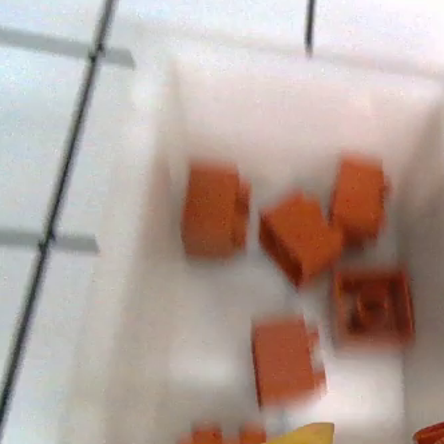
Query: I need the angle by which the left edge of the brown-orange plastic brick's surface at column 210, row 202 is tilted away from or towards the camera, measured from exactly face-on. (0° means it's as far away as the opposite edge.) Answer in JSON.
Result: {"direction": "away", "degrees": 4}
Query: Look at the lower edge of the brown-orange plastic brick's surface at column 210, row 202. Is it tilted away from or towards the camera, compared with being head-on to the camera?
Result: towards
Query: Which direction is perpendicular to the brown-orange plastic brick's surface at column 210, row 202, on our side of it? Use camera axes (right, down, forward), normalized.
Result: (-0.04, -0.41, -0.91)
